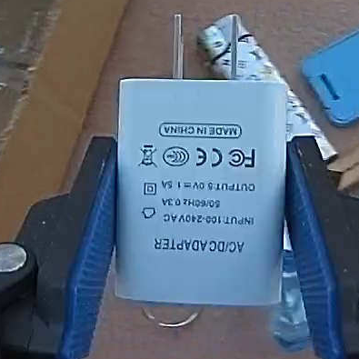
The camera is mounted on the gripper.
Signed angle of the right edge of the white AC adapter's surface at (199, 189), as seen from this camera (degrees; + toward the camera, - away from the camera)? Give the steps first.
Normal (right, down, forward): [-0.10, 0.03, -0.99]
Result: 4
